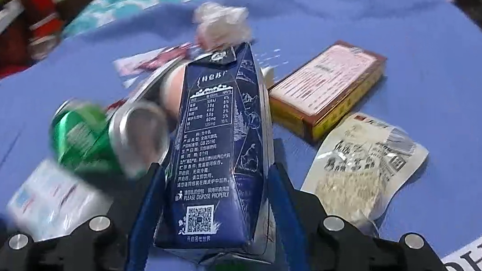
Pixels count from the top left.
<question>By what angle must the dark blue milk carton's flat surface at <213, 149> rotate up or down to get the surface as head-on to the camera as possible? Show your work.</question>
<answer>Normal (right, down, forward): (-0.17, -0.57, -0.80)
Result: Turn it down by 33 degrees.</answer>
